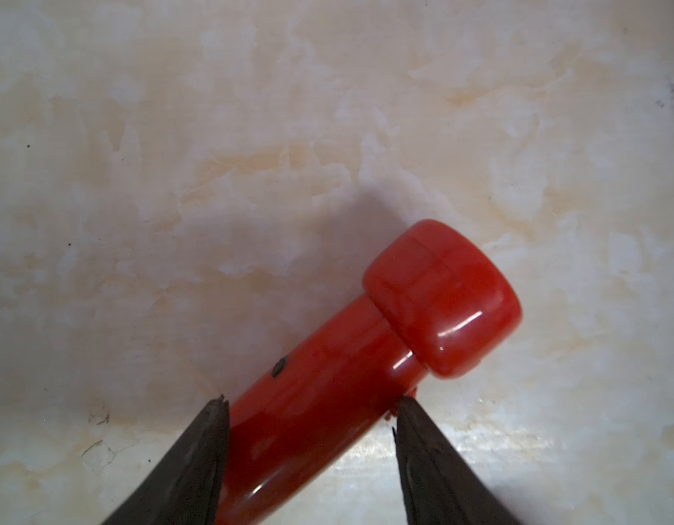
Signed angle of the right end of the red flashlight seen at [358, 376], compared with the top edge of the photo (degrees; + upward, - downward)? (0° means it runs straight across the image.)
39

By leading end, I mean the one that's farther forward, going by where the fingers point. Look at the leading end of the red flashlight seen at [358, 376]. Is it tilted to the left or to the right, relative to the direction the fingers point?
To the right.

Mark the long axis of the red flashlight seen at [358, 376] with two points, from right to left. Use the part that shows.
[494, 265] and [207, 499]

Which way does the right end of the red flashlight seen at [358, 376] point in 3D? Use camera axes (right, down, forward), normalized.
(0.79, -0.61, 0.06)

